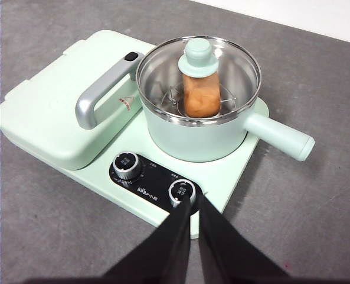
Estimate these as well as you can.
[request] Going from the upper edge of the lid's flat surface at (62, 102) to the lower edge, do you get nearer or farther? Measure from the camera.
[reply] Nearer
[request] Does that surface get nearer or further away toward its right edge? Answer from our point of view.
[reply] Nearer
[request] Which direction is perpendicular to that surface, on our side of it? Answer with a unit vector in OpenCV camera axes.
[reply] (-0.07, -0.58, -0.81)
